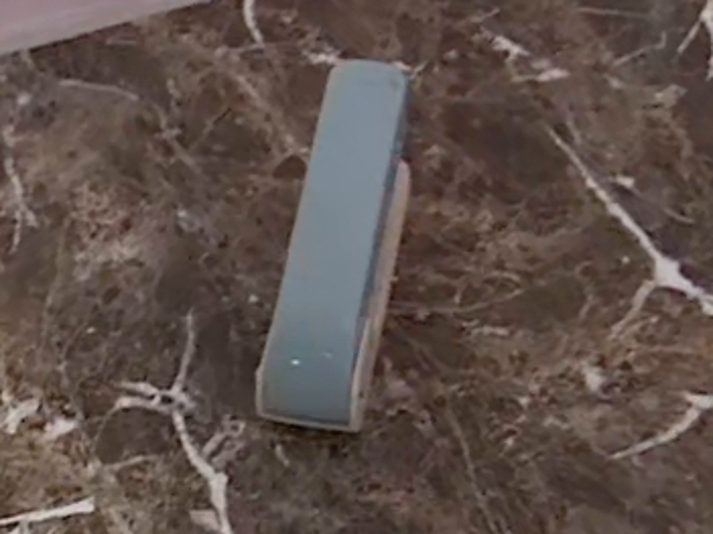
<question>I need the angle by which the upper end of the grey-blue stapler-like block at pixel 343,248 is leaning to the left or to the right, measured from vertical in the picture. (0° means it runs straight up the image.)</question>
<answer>To the right by 10°</answer>
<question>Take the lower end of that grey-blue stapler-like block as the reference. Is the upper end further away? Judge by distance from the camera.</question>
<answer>Yes</answer>
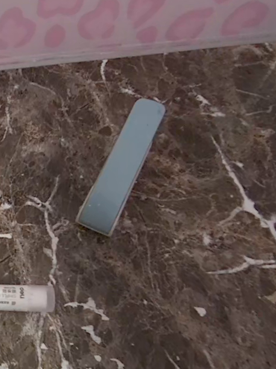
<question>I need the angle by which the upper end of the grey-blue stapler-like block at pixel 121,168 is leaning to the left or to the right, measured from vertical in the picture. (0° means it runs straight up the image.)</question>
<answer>To the right by 25°</answer>
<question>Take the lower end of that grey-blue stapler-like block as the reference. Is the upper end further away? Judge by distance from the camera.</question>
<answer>Yes</answer>
